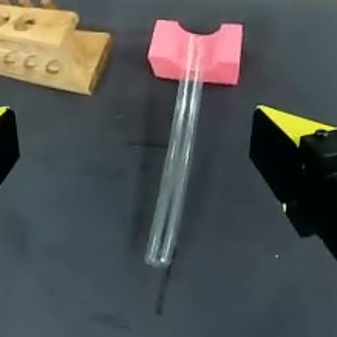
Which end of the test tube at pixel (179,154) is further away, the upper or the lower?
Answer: the upper end
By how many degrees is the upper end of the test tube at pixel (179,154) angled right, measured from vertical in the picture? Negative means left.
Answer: 10
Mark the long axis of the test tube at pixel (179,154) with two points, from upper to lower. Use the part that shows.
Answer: (196,38) and (156,267)
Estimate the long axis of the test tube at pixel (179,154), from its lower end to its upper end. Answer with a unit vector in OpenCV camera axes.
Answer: (0.17, -0.98, 0.12)
